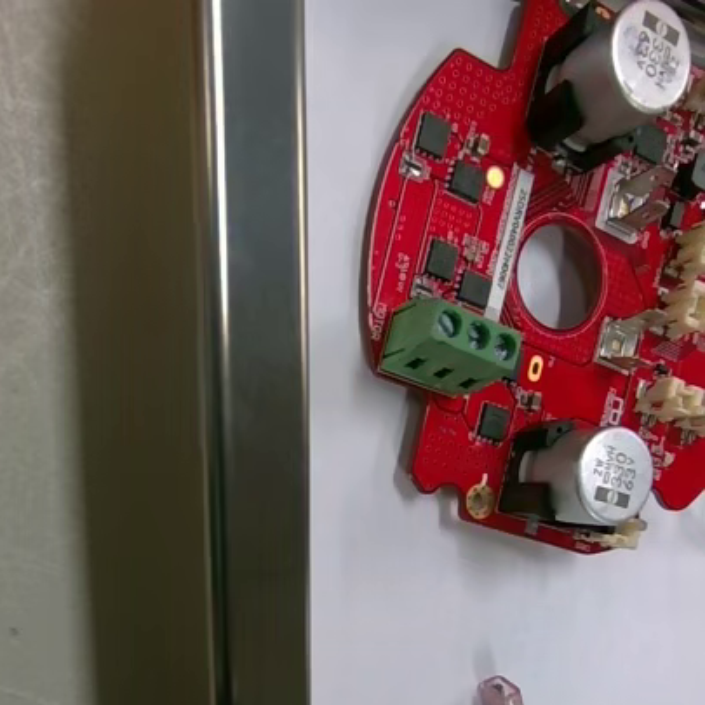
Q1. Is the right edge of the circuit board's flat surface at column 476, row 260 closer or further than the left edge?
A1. further

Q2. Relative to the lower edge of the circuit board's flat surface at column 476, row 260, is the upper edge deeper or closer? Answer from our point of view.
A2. deeper

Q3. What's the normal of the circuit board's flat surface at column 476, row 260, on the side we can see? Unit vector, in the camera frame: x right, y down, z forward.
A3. (0.43, -0.14, -0.89)

